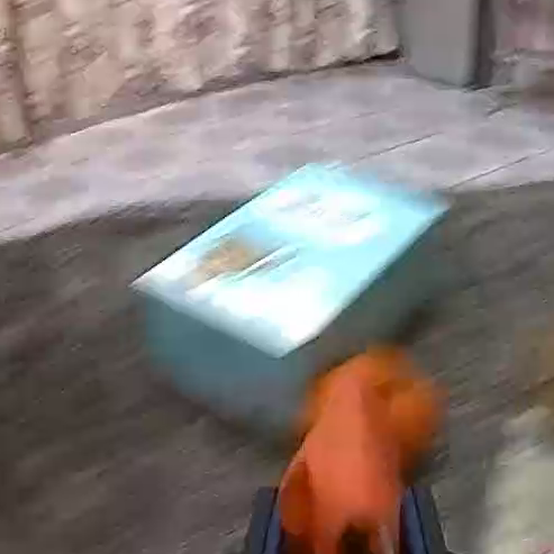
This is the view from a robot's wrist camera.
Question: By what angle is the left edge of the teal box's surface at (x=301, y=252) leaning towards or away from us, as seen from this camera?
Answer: towards us by 2 deg

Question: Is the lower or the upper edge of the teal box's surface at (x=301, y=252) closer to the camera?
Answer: the lower edge

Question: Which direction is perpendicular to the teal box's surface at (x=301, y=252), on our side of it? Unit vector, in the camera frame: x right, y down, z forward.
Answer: [0.00, -0.79, -0.61]

